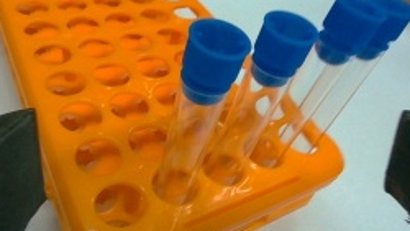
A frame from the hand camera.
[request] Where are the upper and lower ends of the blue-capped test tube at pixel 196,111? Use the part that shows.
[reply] 223,21 and 168,202
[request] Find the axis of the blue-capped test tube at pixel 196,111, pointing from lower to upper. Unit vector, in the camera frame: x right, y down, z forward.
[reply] x=0.22, y=-0.64, z=-0.73
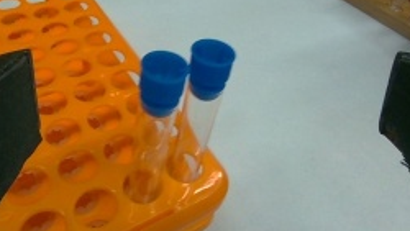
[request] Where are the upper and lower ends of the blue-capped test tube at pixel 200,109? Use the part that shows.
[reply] 218,40 and 181,181
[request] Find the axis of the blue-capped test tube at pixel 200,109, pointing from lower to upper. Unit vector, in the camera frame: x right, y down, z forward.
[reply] x=0.19, y=-0.66, z=-0.73
